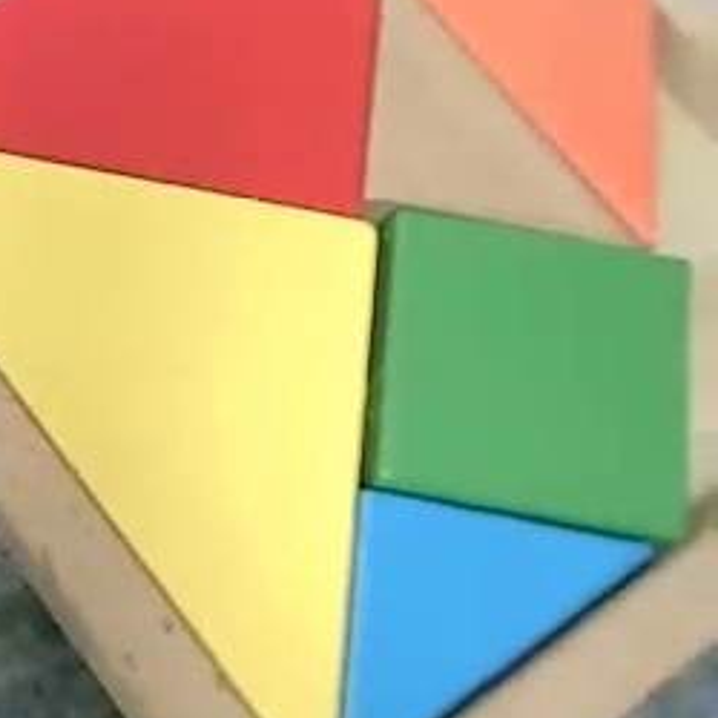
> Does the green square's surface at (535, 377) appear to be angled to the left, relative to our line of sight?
No.
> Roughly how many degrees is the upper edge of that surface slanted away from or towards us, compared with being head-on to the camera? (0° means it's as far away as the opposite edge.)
Away by 18 deg.
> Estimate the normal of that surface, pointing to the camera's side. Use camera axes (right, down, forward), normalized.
x=0.38, y=-0.29, z=-0.88
